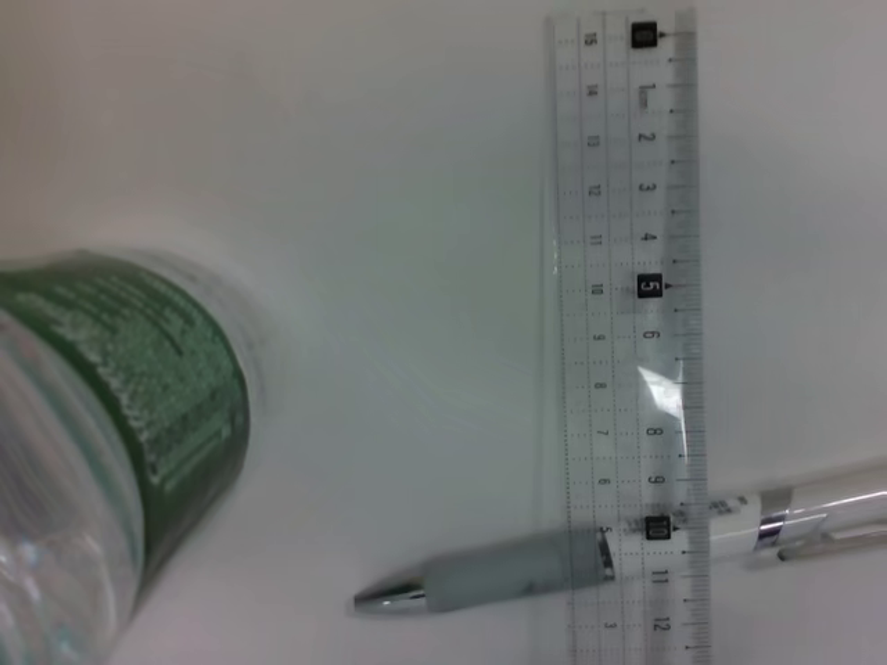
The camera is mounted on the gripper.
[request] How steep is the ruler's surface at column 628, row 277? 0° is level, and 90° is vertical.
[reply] 0 degrees
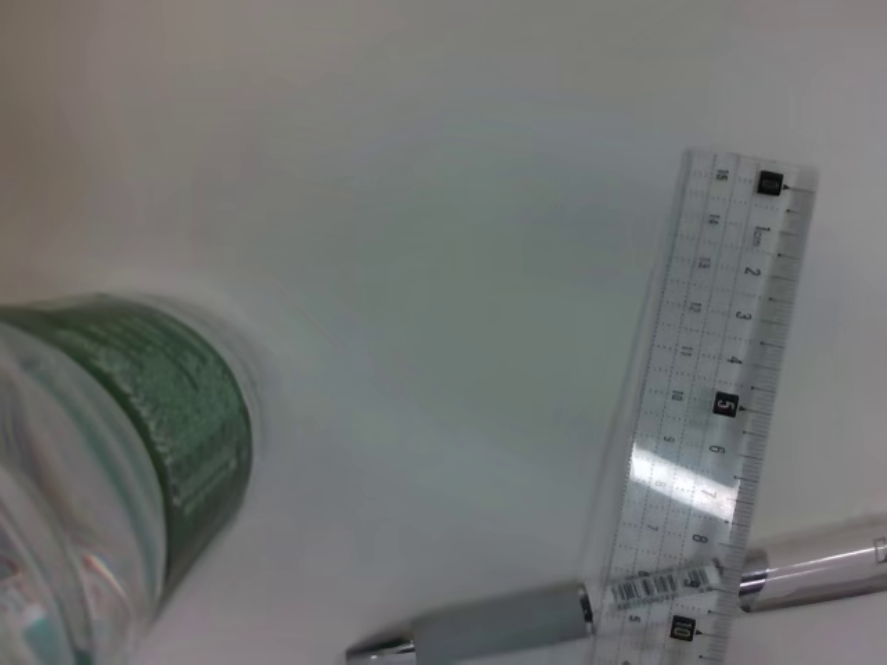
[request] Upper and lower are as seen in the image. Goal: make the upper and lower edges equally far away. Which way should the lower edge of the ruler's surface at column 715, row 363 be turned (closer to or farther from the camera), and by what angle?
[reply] turn it 7 degrees closer to the camera
